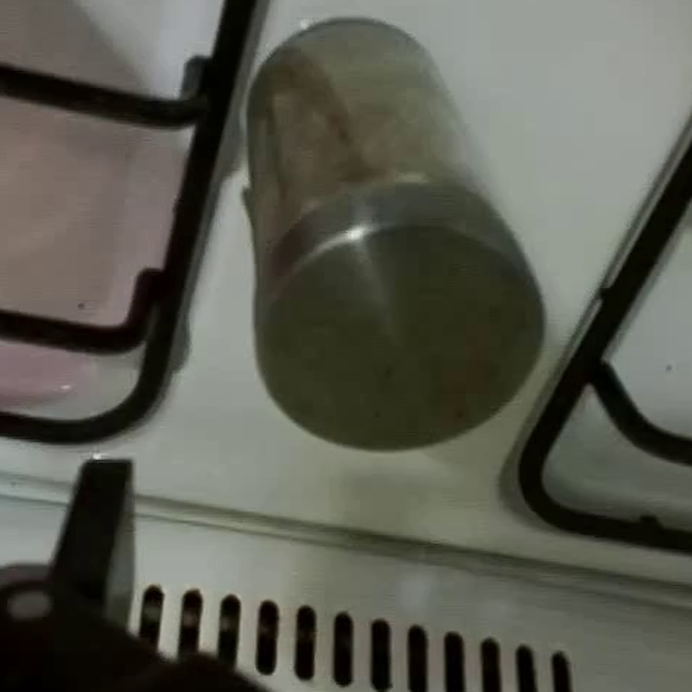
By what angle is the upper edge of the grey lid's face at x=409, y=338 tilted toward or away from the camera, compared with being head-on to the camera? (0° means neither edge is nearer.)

Toward the camera by 31°.

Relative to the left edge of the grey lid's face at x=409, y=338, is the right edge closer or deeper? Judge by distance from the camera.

Deeper.

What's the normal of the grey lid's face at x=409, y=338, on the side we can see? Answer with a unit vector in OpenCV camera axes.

x=0.10, y=0.52, z=-0.85

